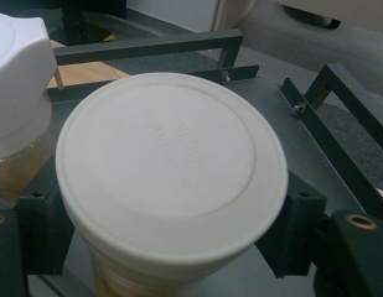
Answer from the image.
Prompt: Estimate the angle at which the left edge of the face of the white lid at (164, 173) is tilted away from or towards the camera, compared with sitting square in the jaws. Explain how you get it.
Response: Normal (right, down, forward): (0.19, -0.59, -0.78)
Line between the fingertips: (0.98, 0.01, 0.22)
Result: 0 deg

